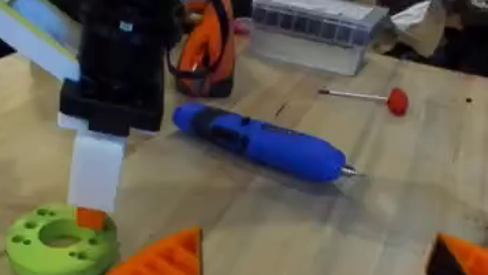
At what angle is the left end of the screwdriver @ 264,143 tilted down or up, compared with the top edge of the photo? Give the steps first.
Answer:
Ends: left 173,112; right 357,175
Result: 19 degrees up
